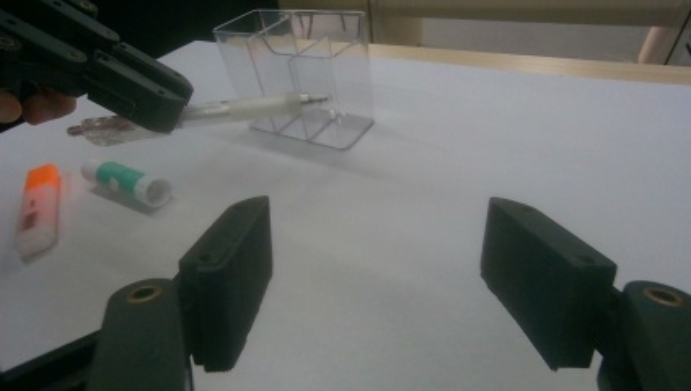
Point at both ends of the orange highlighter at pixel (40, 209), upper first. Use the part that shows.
(44, 164) and (35, 256)
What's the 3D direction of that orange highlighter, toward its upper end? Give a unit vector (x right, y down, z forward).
[-0.51, -0.56, 0.65]
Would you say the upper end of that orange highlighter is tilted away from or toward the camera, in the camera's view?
Away from the camera.
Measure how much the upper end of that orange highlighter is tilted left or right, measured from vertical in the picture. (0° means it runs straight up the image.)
Right by 6°.
